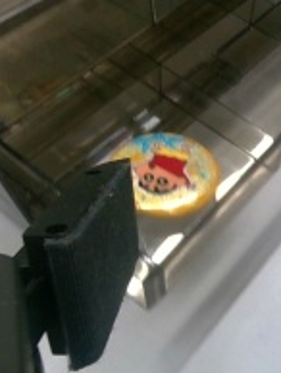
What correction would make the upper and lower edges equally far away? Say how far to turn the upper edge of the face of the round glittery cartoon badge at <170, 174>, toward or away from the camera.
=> turn it toward the camera by 39°
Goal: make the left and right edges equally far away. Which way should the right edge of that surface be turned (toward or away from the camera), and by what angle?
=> turn it away from the camera by 1°
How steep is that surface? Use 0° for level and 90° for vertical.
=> 3°
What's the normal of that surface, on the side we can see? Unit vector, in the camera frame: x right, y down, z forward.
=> [-0.07, -0.61, -0.79]
